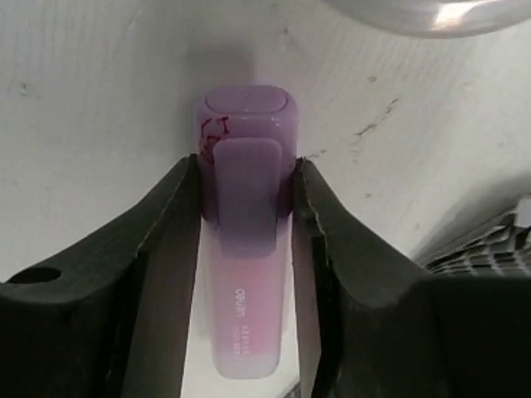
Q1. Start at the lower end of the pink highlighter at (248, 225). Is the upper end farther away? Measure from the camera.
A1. no

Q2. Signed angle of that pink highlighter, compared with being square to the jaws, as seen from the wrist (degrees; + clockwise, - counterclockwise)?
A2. 1

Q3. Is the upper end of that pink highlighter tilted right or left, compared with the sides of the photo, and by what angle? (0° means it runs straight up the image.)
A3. 0 degrees

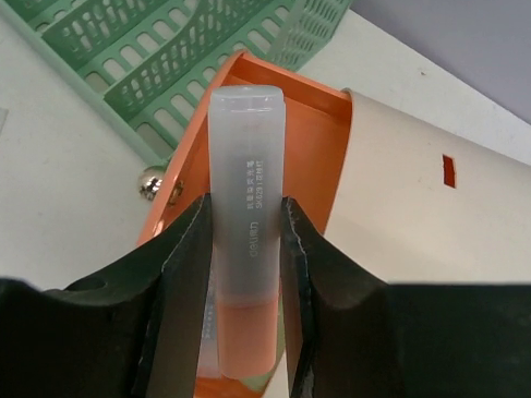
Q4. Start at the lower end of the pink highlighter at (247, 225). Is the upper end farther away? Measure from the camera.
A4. no

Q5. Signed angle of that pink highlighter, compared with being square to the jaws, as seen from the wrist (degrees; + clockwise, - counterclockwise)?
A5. 1

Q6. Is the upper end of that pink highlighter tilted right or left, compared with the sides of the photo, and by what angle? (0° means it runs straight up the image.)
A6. 1 degree right

